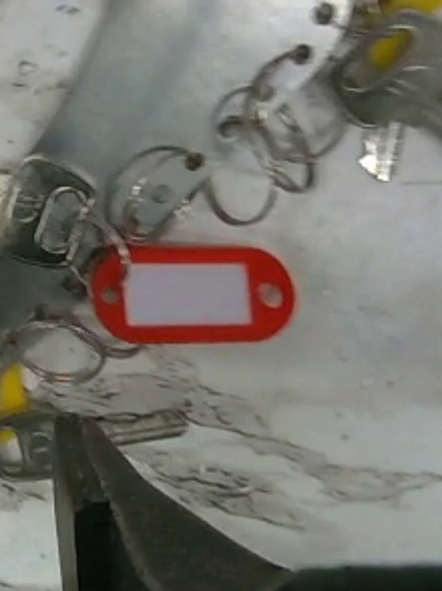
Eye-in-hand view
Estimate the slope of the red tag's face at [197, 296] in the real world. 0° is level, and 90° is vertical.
32°
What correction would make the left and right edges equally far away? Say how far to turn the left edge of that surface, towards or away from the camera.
turn it away from the camera by 18°
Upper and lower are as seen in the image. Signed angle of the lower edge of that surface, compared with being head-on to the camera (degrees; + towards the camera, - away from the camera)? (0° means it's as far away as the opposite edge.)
5
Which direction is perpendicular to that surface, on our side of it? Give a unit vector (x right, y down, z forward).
(0.33, -0.09, -0.94)
